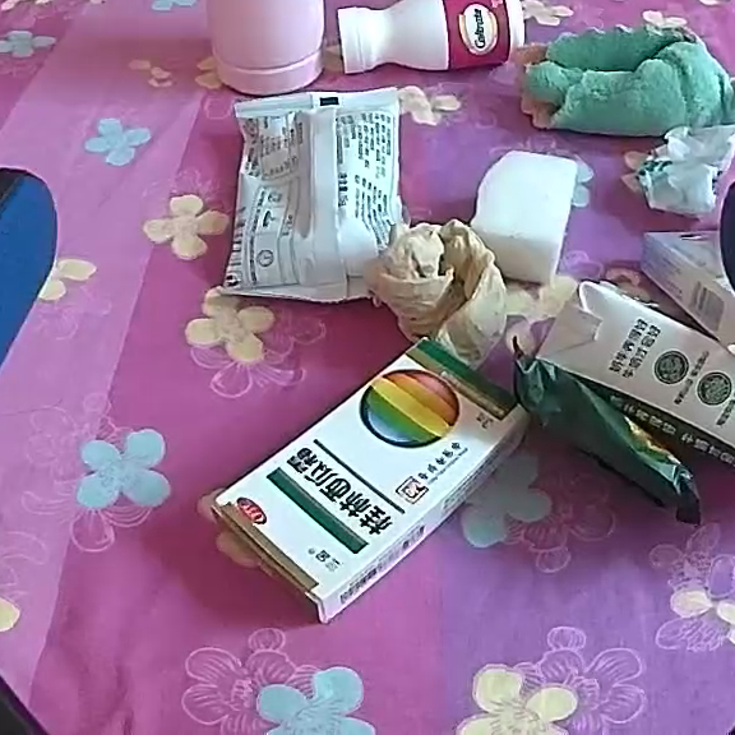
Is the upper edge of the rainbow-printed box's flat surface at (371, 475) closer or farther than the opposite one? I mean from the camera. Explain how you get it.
Normal (right, down, forward): (0.02, -0.55, -0.83)
Result: Farther
